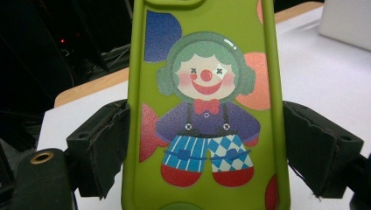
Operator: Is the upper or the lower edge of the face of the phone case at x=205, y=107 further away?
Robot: Upper.
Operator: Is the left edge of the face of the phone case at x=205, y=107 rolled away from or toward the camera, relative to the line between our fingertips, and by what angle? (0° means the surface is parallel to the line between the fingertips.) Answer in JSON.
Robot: {"direction": "none", "degrees": 0}
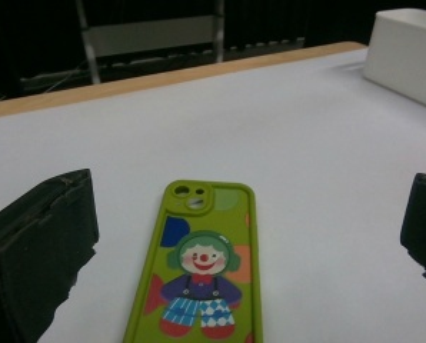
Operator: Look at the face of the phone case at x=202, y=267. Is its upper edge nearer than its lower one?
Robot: No.
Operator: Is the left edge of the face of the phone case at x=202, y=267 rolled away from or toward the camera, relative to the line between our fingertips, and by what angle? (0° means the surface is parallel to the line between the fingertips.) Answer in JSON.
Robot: {"direction": "toward", "degrees": 2}
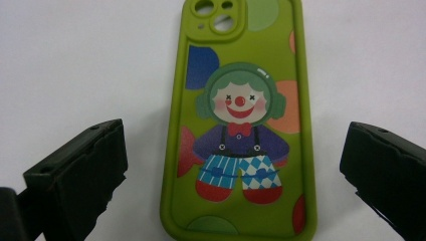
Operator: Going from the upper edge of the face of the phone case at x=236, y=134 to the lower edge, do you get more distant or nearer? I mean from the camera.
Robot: Nearer.
